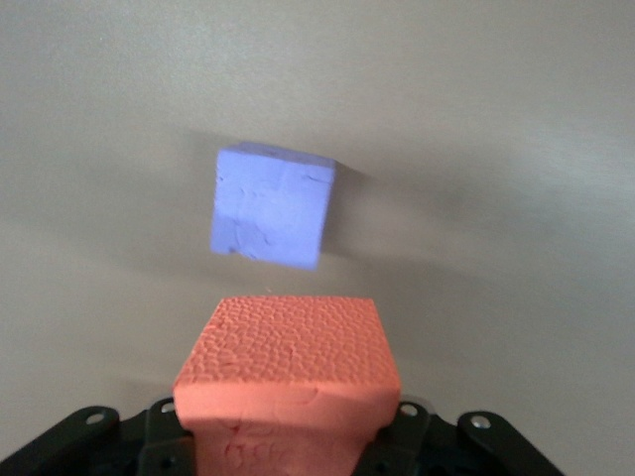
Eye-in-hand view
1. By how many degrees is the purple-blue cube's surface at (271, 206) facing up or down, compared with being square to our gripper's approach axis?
13° down
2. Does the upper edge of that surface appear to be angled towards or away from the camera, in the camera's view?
towards the camera
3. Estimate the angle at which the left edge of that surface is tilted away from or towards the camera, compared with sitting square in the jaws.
1° away from the camera
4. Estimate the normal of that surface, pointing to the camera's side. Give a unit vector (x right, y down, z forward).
x=-0.03, y=0.30, z=-0.95
